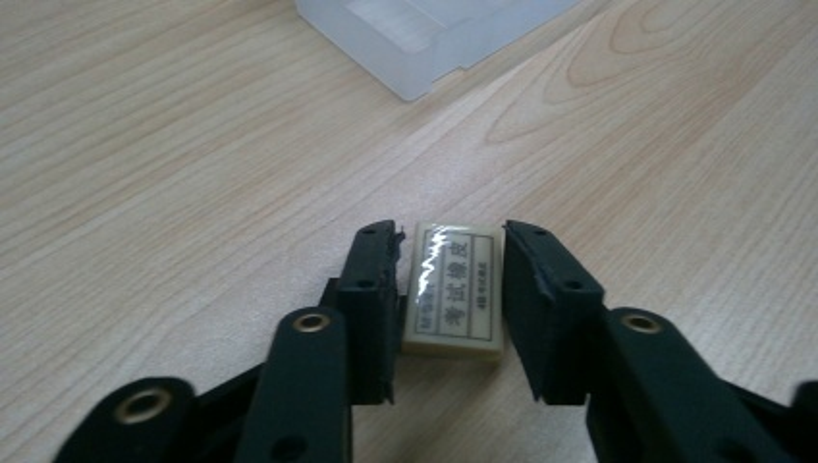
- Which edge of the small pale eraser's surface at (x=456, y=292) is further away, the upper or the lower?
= Upper.
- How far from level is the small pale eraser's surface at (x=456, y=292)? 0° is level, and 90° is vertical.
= 2 degrees.
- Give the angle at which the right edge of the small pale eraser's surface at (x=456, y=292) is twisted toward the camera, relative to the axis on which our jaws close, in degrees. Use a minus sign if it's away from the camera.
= -3
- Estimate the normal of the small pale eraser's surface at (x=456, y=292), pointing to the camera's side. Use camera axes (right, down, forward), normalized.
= [0.05, -0.53, -0.85]
